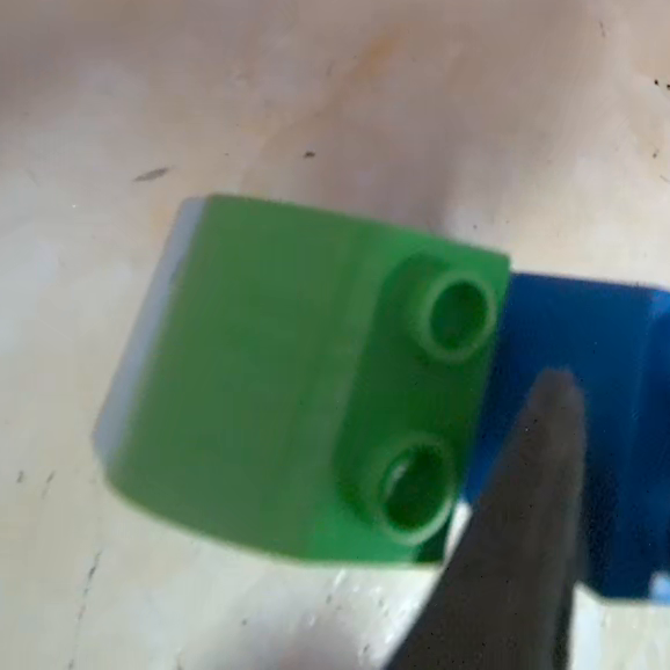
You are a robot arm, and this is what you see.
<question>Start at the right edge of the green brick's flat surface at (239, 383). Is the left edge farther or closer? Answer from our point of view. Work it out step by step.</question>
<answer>Normal (right, down, forward): [-0.64, -0.05, -0.77]
Result: Farther</answer>
